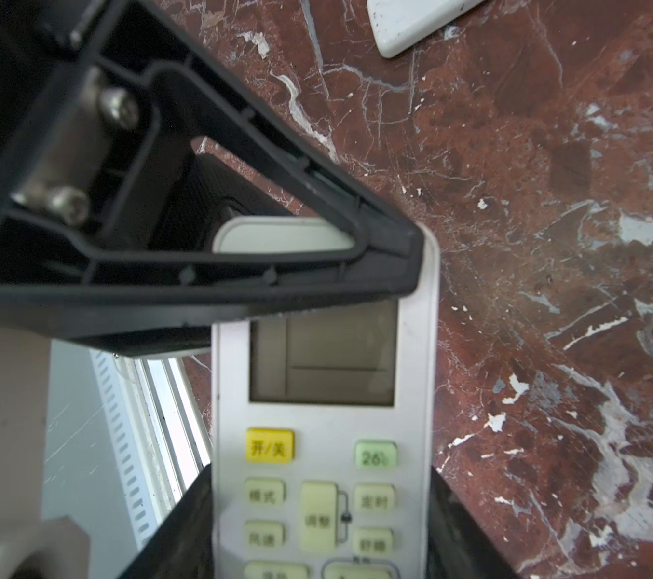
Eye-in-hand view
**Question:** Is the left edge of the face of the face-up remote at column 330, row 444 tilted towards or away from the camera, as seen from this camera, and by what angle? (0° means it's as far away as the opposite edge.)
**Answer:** Away by 1°

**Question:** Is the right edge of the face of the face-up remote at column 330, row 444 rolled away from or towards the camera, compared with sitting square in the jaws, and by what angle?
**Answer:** Towards by 4°

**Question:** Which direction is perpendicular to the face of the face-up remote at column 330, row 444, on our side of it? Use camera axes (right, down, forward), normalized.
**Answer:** [-0.02, 0.00, -1.00]

